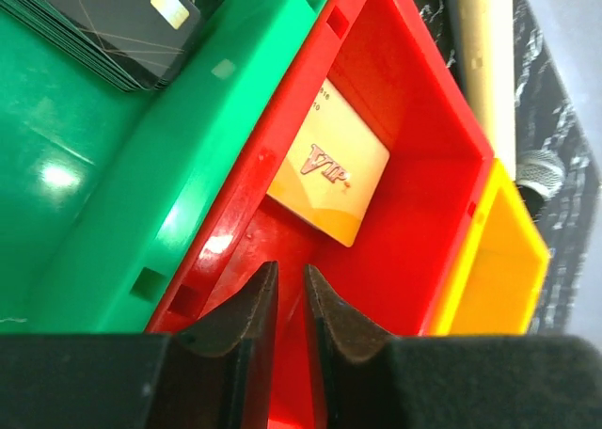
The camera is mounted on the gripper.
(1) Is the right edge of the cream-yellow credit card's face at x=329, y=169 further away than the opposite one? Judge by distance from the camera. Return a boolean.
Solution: true
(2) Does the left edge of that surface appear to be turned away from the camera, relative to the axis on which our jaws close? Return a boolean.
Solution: false
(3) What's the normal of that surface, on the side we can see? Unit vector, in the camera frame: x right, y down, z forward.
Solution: [0.63, 0.09, -0.77]
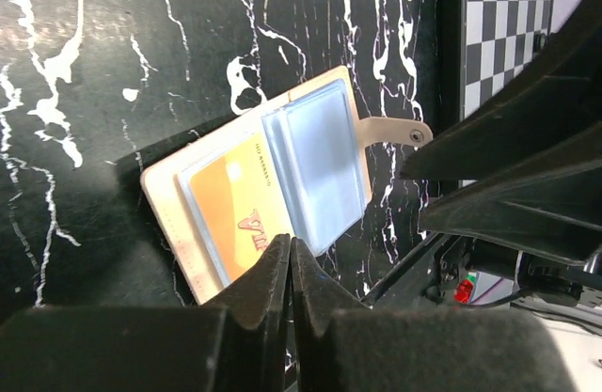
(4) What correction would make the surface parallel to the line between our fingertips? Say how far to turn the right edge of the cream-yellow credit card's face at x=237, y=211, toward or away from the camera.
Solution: turn it toward the camera by 49°
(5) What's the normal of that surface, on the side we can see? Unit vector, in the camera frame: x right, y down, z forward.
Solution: [0.76, 0.08, -0.64]
